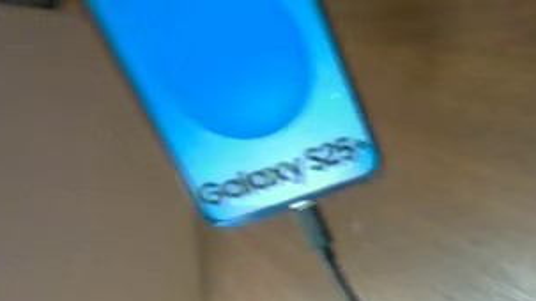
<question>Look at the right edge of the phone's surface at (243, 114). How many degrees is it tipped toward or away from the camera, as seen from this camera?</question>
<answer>14° toward</answer>
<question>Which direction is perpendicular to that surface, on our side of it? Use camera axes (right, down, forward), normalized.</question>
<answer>[-0.21, 0.11, -0.97]</answer>
